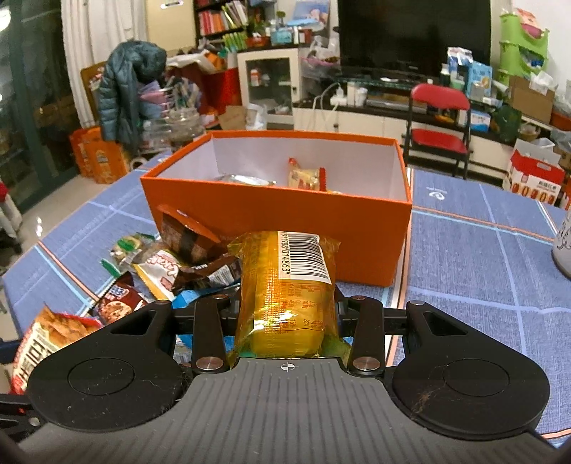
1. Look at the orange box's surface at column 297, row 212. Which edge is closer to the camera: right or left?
right
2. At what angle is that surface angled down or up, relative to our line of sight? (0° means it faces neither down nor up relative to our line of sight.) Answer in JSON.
{"direction": "down", "degrees": 36}
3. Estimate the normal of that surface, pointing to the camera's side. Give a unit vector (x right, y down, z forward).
[-0.29, 0.62, -0.73]
